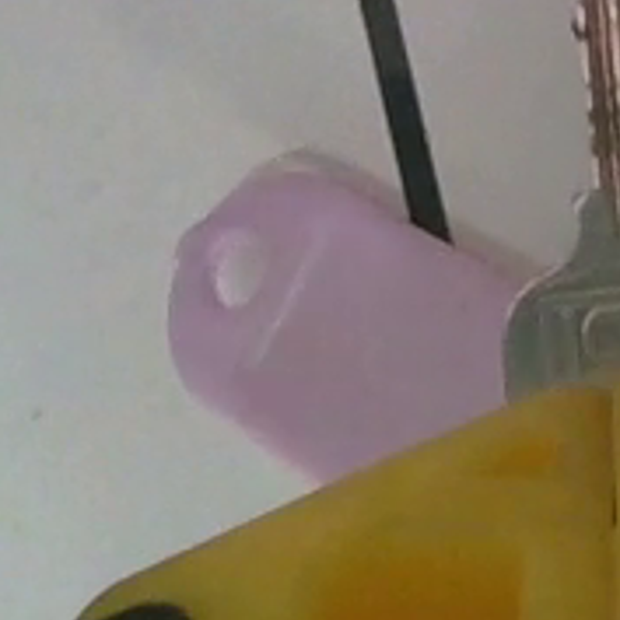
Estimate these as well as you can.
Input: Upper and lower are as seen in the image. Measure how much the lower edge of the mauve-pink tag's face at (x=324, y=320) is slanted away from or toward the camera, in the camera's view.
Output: 9 degrees away from the camera
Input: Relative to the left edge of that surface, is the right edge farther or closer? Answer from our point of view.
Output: closer
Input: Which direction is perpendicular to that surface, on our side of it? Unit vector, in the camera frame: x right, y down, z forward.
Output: (-0.67, 0.11, -0.74)
